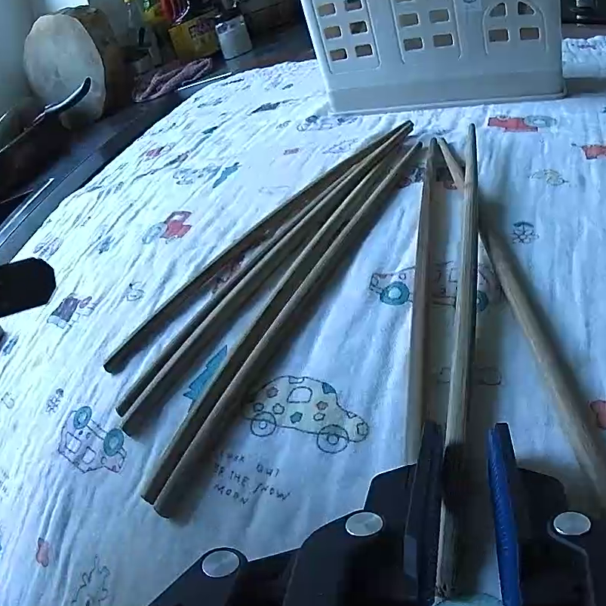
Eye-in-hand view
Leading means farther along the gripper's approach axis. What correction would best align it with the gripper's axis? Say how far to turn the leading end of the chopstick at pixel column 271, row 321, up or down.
Turn it 35 degrees down
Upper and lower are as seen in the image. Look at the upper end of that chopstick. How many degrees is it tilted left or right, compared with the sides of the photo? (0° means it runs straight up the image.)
35 degrees right
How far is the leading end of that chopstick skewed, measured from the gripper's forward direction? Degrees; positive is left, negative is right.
-21
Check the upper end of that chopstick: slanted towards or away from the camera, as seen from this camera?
Away from the camera
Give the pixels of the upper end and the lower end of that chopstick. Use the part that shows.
column 410, row 144 and column 155, row 510
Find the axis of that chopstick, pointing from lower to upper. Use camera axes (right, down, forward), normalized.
(0.50, -0.70, 0.51)
